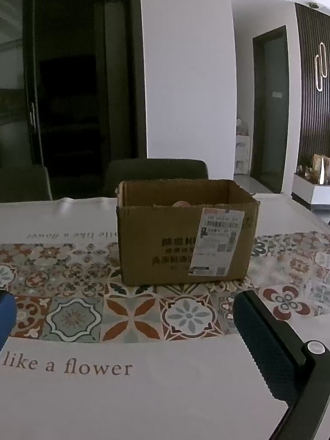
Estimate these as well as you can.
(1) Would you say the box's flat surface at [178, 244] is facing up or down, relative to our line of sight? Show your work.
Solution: Normal (right, down, forward): [0.11, 0.43, -0.90]
Result: Down
